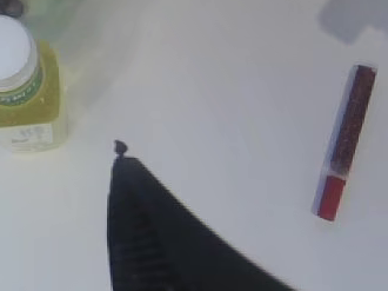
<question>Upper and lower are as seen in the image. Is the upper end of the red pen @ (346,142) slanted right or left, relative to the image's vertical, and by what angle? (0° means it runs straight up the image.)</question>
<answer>16 degrees right</answer>
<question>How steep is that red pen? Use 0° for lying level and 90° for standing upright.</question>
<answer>0 degrees</answer>
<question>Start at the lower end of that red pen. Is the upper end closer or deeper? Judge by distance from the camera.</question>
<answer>Deeper</answer>
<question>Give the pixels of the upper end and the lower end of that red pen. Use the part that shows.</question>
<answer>(368,66) and (324,219)</answer>
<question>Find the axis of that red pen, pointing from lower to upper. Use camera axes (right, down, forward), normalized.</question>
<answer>(0.33, -0.92, 0.19)</answer>
